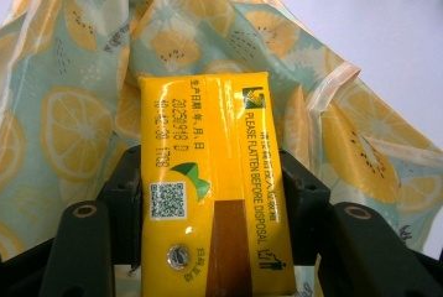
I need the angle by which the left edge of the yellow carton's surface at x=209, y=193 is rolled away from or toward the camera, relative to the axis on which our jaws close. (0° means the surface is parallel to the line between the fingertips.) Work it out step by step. Normal (right, down, forward): [0.14, -0.21, -0.97]
Line between the fingertips: [0.99, 0.00, 0.15]
Result: 1° away.
